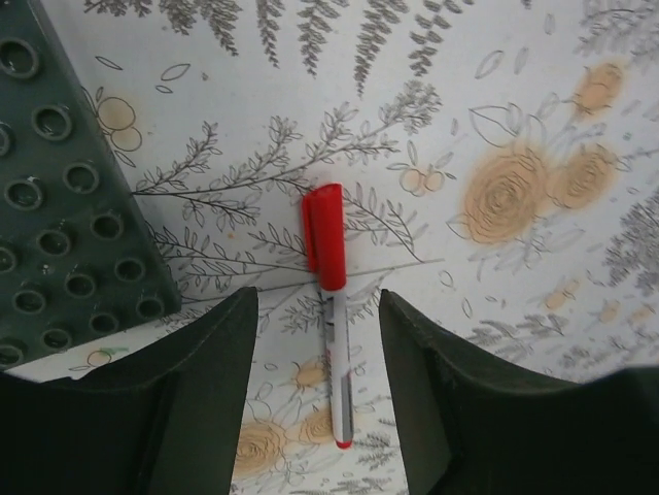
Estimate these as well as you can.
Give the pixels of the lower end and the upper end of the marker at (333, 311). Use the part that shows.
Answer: (349, 447) and (318, 185)
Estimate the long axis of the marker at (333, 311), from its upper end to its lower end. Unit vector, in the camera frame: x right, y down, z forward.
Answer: (0.09, 0.84, 0.54)
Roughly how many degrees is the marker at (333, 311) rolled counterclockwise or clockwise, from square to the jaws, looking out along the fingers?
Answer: 6° counterclockwise
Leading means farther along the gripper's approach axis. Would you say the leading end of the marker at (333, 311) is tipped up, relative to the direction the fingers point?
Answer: yes
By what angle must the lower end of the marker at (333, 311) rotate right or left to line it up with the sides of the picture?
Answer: turn it 7° left
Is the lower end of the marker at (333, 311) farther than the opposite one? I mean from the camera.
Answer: yes
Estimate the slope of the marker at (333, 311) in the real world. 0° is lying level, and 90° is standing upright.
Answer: 4°
